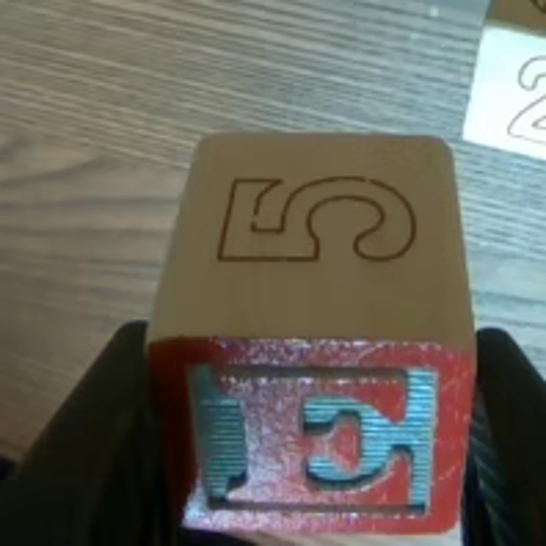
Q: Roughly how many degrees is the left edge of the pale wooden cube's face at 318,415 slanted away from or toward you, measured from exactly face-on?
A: 3° away from me
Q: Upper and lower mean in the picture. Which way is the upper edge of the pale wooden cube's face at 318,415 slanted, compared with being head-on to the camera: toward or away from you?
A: toward me
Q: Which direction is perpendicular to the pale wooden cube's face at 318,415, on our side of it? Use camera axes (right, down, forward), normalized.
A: [-0.08, 0.62, -0.78]
